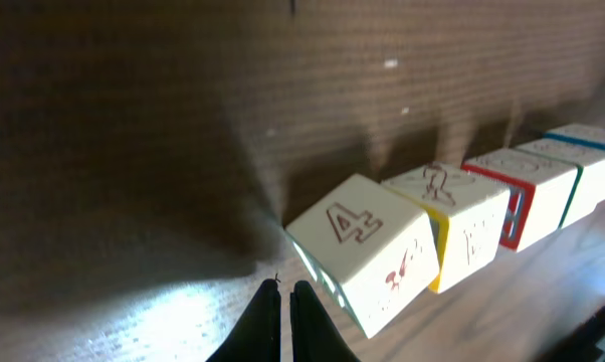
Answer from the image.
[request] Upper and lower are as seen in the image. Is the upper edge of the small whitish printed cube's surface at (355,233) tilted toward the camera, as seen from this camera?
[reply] no
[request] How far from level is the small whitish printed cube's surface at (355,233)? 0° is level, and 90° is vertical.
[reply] 86 degrees
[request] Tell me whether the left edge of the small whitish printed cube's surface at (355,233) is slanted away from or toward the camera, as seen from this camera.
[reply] away
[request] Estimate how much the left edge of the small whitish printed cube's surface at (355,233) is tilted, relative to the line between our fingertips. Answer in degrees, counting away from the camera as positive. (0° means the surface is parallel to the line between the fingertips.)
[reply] 19
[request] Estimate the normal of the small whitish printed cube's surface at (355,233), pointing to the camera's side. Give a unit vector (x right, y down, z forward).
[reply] x=-0.29, y=-0.74, z=-0.61
